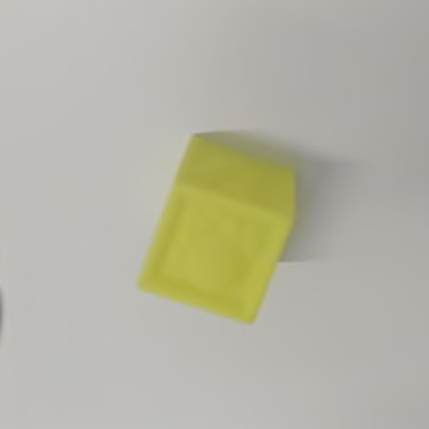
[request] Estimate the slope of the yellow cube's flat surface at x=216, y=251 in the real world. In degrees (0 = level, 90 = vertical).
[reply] 4°
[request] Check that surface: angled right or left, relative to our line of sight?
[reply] Left
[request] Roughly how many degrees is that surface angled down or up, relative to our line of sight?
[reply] 32° down
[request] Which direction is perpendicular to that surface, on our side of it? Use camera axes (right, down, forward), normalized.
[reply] [-0.14, 0.49, -0.86]
